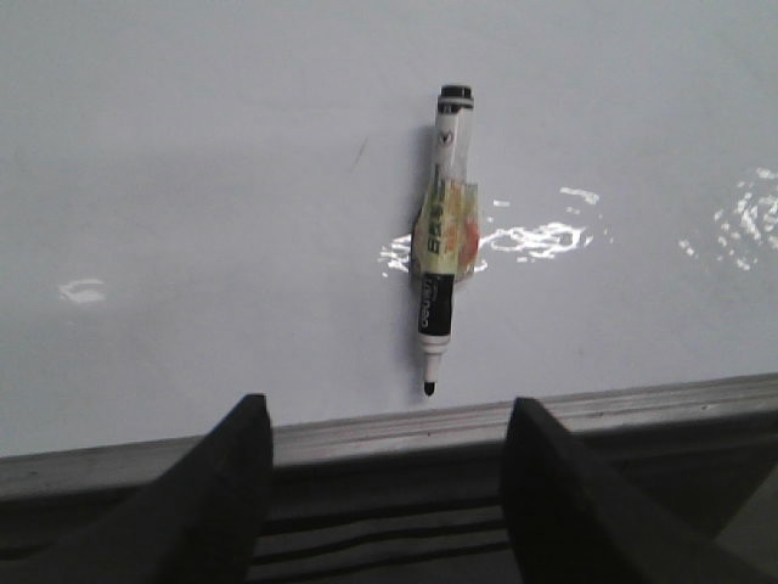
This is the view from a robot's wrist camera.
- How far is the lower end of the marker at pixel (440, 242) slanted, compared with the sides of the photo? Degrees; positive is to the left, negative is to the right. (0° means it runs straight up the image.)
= 5
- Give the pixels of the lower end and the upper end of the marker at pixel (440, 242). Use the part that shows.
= (428, 394) and (453, 85)
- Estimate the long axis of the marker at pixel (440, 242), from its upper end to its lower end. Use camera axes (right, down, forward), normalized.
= x=-0.07, y=0.98, z=0.18
